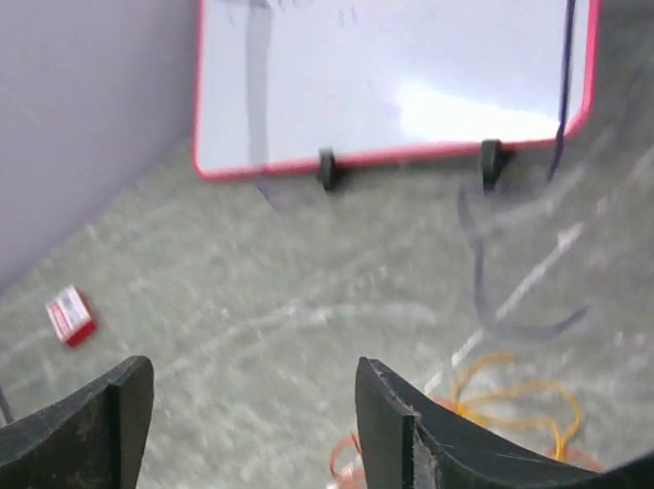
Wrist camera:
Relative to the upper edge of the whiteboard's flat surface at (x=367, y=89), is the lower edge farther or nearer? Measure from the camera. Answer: nearer
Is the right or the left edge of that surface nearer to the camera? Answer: right
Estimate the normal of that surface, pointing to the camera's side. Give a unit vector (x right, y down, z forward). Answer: [-0.57, -0.08, -0.82]
